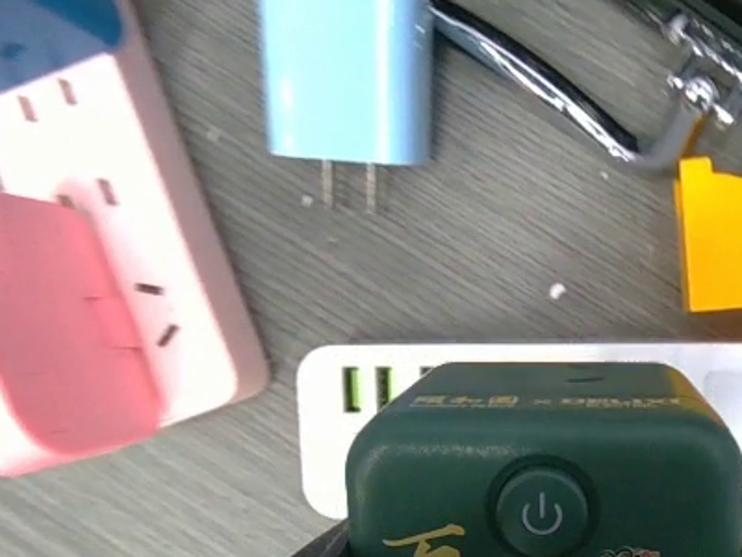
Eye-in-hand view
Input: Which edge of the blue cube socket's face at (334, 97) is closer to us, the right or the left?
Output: right
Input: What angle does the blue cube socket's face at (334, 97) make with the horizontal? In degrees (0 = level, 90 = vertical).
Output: 12 degrees
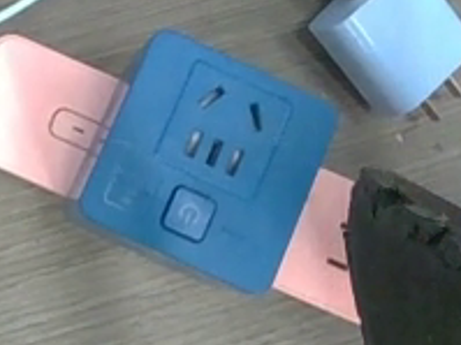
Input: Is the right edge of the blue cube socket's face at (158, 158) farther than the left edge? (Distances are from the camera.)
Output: yep
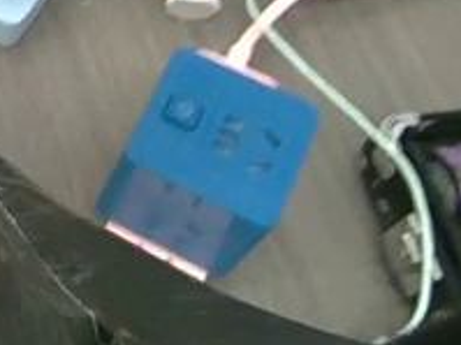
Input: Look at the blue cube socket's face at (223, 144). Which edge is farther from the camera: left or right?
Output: right
